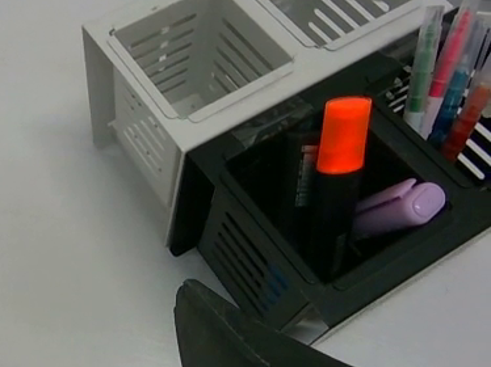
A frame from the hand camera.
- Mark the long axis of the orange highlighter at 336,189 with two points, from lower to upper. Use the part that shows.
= 321,279 and 350,96
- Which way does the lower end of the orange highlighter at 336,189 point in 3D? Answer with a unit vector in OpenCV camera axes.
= x=-0.06, y=0.92, z=0.39
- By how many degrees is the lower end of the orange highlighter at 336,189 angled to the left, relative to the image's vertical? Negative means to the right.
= 9
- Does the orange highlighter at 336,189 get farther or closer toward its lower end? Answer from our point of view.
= farther
